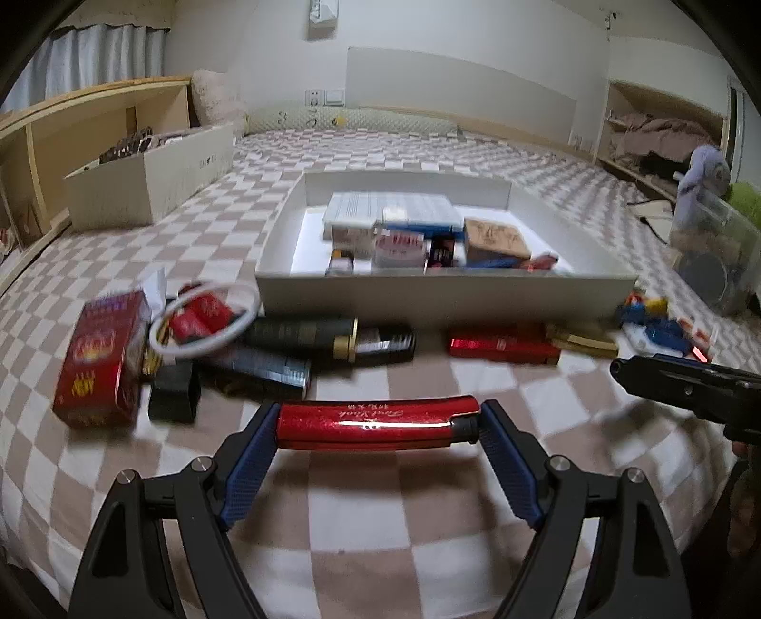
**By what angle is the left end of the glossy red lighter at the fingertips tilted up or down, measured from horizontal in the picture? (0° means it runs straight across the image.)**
Down by 4 deg

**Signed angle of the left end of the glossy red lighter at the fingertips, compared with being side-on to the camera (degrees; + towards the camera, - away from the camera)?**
5

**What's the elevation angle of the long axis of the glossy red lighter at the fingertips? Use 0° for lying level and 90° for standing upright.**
0 deg

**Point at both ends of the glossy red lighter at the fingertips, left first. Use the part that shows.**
column 277, row 429 and column 480, row 416

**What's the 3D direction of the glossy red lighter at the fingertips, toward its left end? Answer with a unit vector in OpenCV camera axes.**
x=-0.99, y=0.03, z=-0.10

